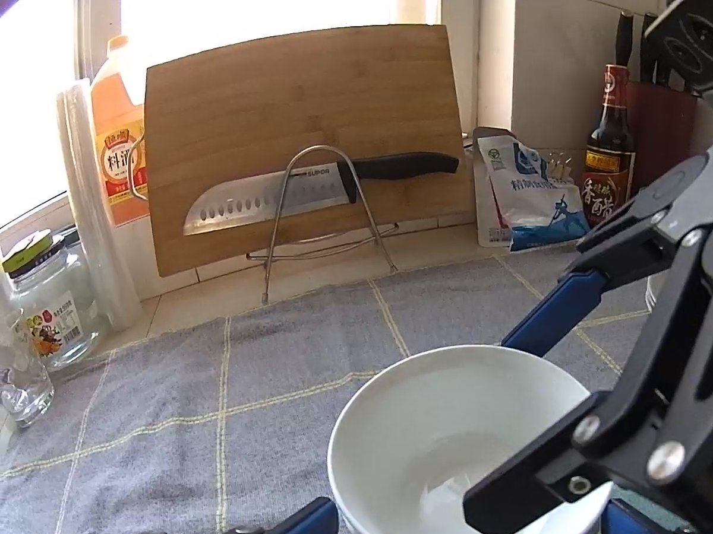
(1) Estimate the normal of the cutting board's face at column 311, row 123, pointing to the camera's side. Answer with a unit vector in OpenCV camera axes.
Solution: [0.13, -0.01, -0.99]
